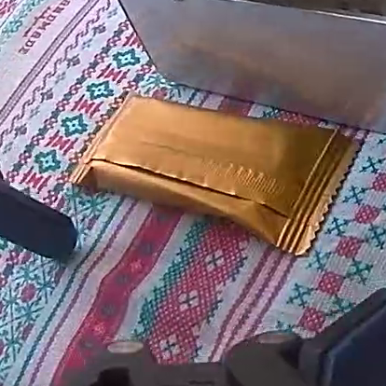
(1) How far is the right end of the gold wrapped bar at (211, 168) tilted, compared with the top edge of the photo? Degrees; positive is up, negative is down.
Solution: -13
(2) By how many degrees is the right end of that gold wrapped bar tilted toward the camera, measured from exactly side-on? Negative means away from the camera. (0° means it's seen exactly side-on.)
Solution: 37
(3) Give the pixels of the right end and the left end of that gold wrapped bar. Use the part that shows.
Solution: (347, 198) and (78, 134)
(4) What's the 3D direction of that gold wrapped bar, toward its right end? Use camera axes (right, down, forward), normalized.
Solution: x=0.78, y=0.19, z=-0.59
